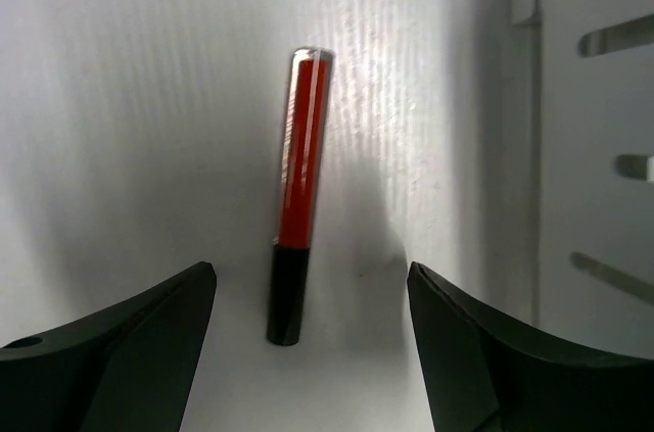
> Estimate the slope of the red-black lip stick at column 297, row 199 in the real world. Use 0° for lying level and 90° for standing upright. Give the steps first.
Ends: lower column 282, row 345; upper column 313, row 47
Axis, upper to lower (right, down, forward): (-0.12, 0.97, 0.19)
Up: (0.10, 0.22, -0.97)
Result: 1°
